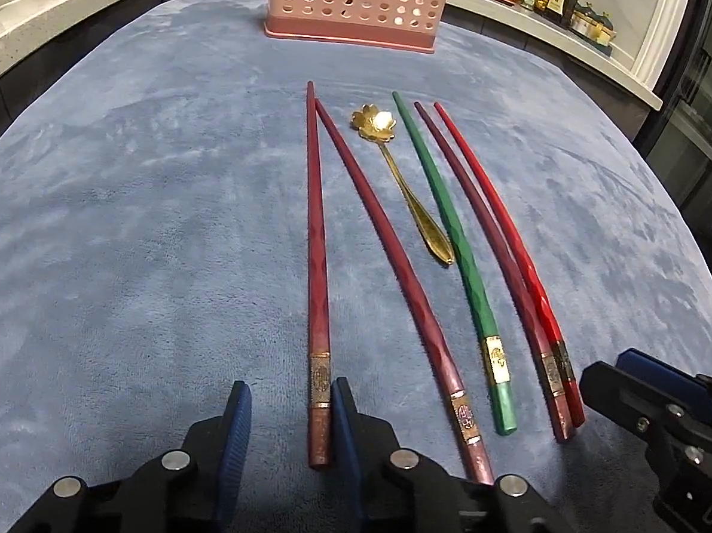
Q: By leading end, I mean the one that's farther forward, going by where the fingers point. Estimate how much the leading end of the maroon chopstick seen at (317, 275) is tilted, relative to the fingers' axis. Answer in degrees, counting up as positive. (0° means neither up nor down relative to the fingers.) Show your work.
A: Ends: upper (309, 82); lower (320, 469)
Axis, lower to upper (right, down, forward): x=-0.08, y=-0.81, z=0.59
Fingers: x=-0.19, y=-0.19, z=0.96
Result: 43
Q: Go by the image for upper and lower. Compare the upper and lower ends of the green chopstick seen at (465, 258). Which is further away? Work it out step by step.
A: Ends: lower (509, 434); upper (393, 92)
Axis, upper to lower (right, down, forward): x=0.11, y=0.80, z=-0.59
Result: Upper
